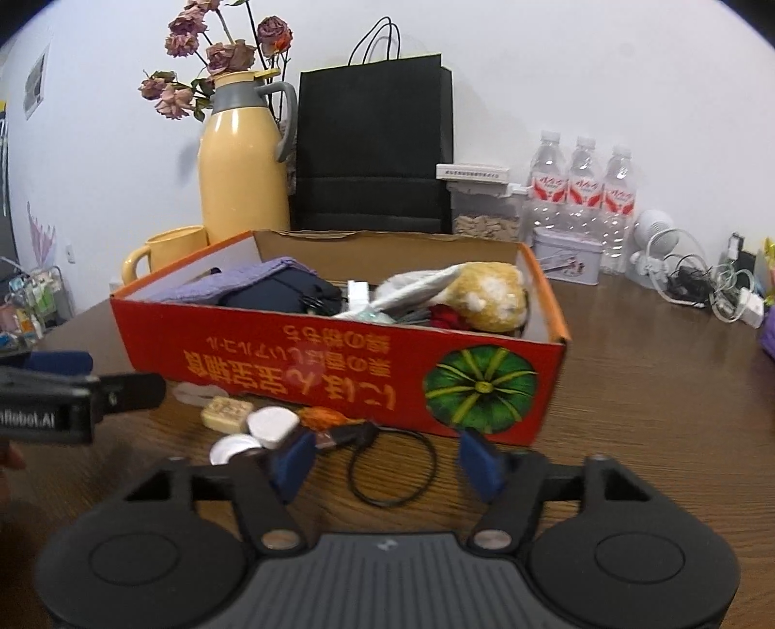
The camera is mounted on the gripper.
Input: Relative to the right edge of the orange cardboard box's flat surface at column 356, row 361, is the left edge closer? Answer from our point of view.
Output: no
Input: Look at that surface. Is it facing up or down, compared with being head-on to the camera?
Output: down
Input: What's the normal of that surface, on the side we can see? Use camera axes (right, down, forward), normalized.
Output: x=-0.25, y=0.44, z=-0.86
